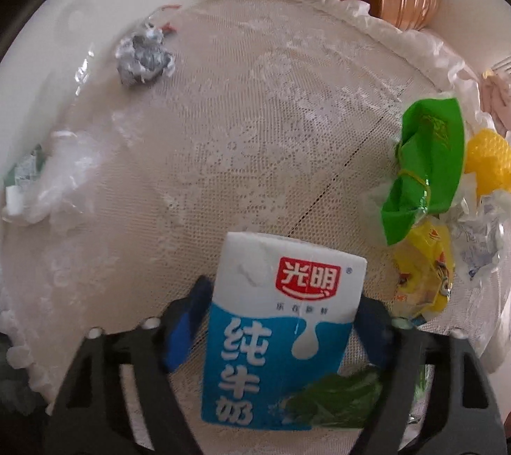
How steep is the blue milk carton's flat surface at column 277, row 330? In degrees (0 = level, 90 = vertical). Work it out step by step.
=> Normal (right, down, forward): [0.03, -0.09, -1.00]
Up: [-0.02, -0.11, -0.99]
Result: 3°
